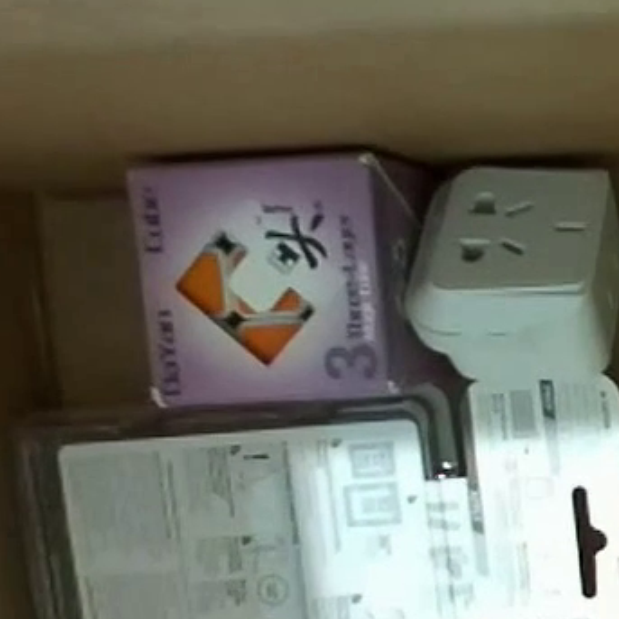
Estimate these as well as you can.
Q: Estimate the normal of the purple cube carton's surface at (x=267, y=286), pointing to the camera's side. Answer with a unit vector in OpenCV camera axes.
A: x=-0.38, y=0.06, z=-0.93
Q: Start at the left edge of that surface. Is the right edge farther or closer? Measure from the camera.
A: Closer
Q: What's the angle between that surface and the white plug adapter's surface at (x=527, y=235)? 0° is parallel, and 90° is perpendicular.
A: 41 deg
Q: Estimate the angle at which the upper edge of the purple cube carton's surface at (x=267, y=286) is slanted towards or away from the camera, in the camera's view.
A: Towards by 3 deg
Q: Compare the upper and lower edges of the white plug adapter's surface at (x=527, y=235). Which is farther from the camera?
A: Upper
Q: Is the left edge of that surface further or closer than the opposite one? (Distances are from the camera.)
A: Further
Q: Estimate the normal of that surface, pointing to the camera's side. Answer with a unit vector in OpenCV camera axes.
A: x=-0.29, y=-0.62, z=-0.73
